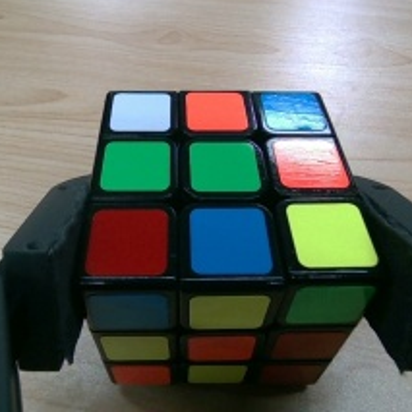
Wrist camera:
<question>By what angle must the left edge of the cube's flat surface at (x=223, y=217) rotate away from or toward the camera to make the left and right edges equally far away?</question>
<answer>turn it away from the camera by 7°</answer>
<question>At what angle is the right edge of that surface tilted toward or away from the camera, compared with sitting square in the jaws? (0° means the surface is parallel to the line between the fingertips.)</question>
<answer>away by 1°</answer>
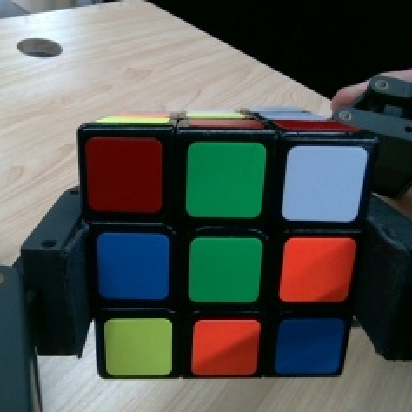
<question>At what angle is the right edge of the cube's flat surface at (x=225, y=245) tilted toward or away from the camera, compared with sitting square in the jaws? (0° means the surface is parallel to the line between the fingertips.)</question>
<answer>toward by 1°</answer>
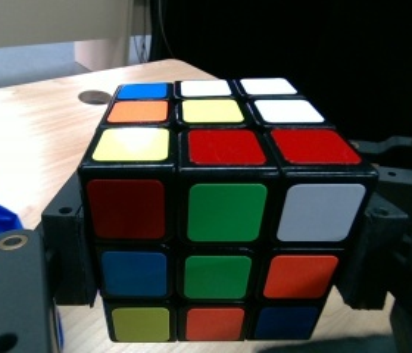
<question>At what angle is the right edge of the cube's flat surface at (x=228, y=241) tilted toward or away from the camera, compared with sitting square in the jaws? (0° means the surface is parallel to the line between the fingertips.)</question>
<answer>toward by 2°</answer>
